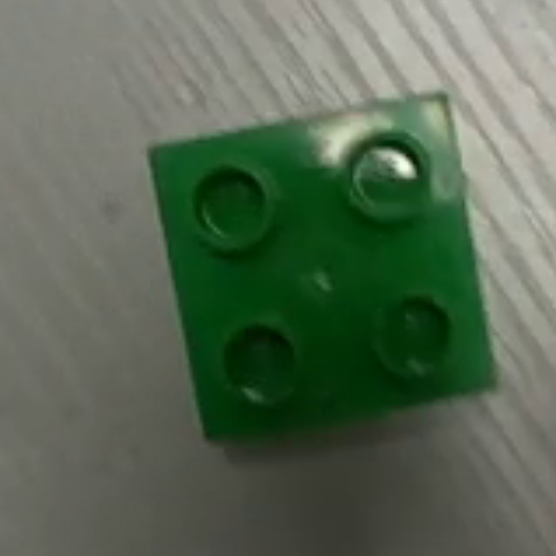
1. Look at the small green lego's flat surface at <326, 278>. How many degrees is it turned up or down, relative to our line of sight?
up by 3 degrees
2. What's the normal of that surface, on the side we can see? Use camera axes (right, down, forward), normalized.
(-0.01, -0.05, -1.00)
